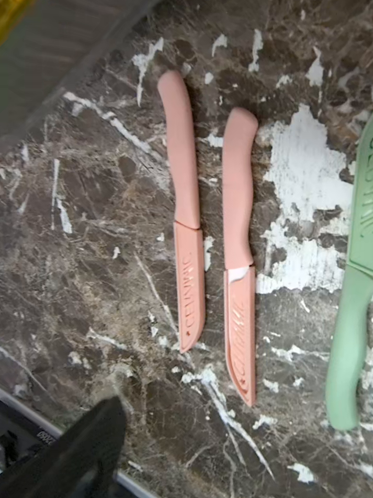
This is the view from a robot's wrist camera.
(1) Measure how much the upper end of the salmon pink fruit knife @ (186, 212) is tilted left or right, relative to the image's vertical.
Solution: left by 4°
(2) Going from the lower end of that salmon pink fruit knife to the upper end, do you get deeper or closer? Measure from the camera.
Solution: closer
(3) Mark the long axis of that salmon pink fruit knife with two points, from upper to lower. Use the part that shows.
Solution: (176, 71) and (195, 350)
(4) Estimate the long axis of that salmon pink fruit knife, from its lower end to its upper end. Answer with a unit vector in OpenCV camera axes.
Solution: x=-0.08, y=-0.96, z=-0.27
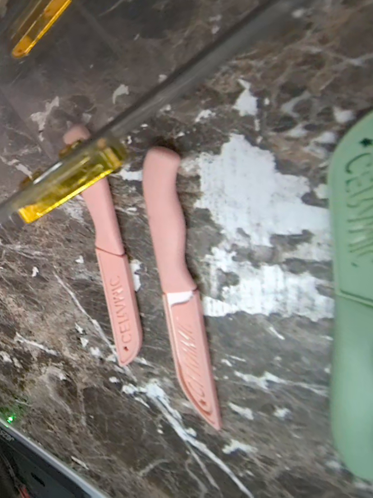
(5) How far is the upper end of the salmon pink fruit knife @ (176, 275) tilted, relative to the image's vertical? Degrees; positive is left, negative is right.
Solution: 11
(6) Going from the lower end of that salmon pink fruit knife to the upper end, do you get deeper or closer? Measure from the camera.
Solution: closer
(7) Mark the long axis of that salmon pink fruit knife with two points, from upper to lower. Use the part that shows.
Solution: (150, 148) and (206, 427)
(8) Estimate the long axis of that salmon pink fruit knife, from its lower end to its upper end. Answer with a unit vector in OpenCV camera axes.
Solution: x=-0.11, y=-0.91, z=-0.40
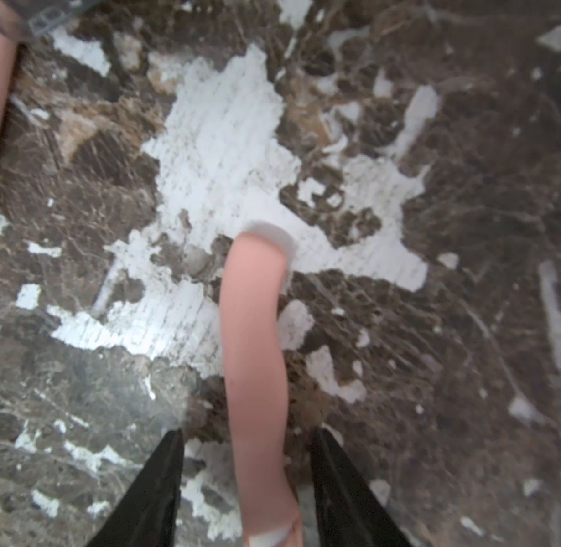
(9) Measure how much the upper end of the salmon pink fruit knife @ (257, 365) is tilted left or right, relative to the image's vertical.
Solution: left by 1°
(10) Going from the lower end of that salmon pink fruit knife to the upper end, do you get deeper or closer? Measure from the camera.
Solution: closer
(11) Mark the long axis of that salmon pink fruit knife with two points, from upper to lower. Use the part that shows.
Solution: (253, 223) and (261, 546)
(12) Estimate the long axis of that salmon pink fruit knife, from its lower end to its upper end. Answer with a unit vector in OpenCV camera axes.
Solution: x=-0.02, y=-1.00, z=-0.08
